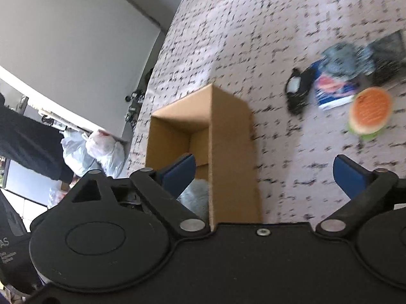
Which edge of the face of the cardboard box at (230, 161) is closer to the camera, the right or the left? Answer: the left edge
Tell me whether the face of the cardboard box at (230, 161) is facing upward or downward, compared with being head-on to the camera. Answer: upward
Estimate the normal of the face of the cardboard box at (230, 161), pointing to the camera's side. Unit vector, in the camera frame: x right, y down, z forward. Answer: x=0.66, y=-0.21, z=-0.72
